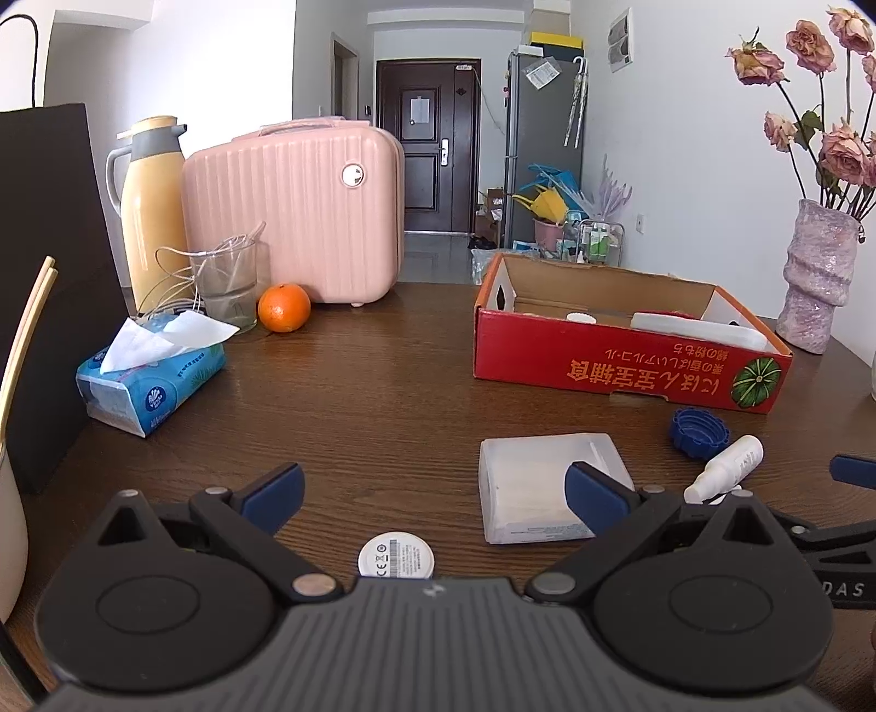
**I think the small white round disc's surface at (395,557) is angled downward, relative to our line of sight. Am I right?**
Nope

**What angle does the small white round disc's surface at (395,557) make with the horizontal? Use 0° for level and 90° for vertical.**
2 degrees

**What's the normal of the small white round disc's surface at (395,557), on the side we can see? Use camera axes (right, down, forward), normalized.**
[0.02, -0.87, -0.50]

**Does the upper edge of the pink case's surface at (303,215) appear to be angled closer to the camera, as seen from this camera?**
Yep

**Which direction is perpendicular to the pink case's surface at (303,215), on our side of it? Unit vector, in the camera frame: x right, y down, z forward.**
[-0.01, 0.48, -0.88]

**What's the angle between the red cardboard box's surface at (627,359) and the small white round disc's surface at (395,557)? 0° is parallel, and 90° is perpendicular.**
89 degrees

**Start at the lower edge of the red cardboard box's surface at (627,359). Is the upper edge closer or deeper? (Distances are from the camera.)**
Closer

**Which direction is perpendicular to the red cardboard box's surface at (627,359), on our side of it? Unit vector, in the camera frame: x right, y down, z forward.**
[-0.22, 0.51, -0.83]

